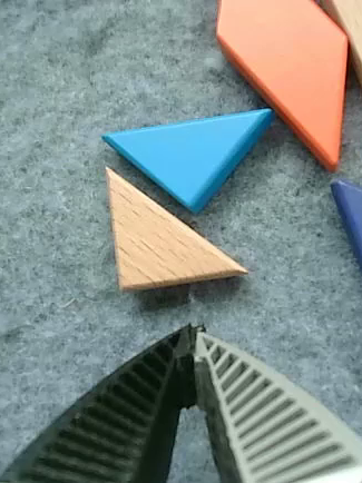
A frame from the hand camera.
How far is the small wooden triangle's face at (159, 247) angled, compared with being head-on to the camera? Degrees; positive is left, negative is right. 15
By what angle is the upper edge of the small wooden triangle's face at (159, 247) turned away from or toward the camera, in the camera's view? 7 deg away from the camera
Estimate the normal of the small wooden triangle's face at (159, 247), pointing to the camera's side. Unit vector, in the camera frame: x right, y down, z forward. [-0.22, -0.14, -0.97]
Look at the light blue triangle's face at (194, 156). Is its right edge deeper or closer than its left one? closer
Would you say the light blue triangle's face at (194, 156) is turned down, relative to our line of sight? no
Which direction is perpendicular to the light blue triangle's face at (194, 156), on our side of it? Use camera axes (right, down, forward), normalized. [-0.24, -0.14, -0.96]
